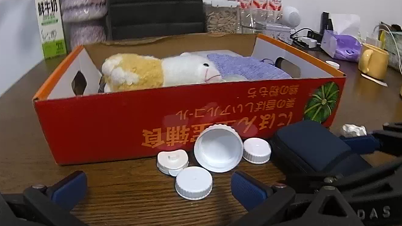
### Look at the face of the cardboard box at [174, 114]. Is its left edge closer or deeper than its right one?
Closer.

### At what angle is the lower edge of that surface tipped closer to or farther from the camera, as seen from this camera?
Farther by 33 degrees.

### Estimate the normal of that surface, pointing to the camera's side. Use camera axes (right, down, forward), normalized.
(0.28, 0.53, -0.80)

